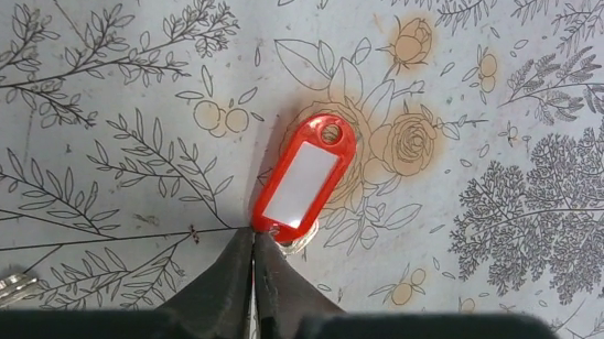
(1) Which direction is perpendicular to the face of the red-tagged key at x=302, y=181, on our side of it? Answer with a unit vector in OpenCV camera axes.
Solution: [0.39, 0.20, -0.90]
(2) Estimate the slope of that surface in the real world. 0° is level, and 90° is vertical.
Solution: 8 deg.
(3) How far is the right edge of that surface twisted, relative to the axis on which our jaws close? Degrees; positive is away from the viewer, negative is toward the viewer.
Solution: 17
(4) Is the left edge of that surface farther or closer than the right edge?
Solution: Closer.
